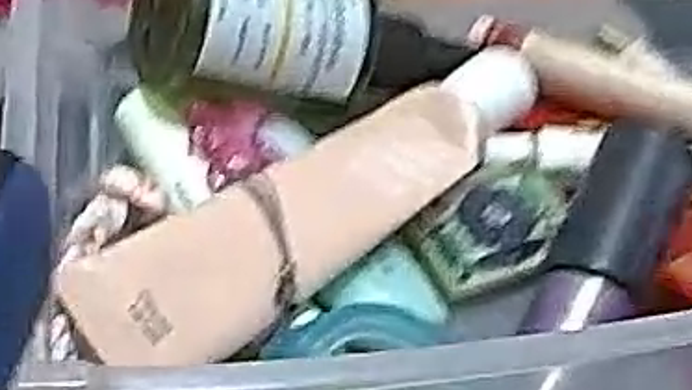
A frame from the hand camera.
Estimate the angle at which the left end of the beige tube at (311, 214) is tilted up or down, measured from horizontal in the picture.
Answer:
32° down
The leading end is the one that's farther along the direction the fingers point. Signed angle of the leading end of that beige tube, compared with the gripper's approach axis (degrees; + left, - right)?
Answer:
-37
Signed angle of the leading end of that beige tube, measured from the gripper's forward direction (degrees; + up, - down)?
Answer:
-1
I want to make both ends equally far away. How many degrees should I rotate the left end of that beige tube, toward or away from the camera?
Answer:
turn it 42° away from the camera
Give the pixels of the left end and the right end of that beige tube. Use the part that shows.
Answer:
(87, 350) and (532, 71)
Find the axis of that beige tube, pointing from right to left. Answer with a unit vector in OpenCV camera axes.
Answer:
[-0.63, 0.41, -0.66]
